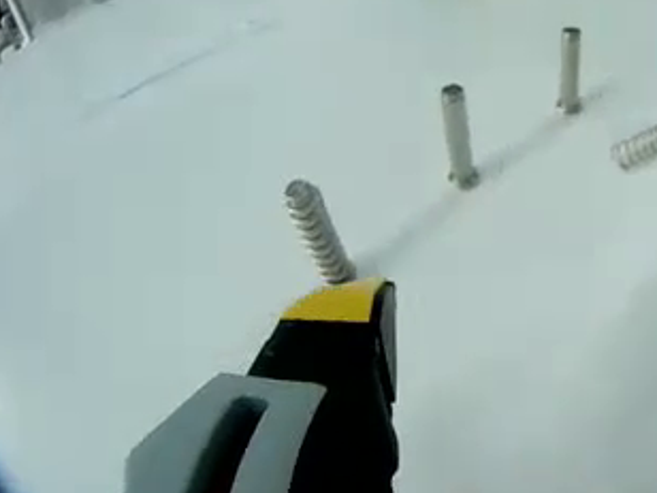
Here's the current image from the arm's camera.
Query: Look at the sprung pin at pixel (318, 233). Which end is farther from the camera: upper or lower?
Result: lower
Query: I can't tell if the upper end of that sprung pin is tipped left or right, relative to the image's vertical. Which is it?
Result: left
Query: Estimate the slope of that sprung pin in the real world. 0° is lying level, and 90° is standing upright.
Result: 89°
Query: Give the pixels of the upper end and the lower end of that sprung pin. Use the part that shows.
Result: (294, 179) and (344, 285)
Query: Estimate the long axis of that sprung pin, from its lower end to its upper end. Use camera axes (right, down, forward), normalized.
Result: (-0.30, -0.64, -0.71)
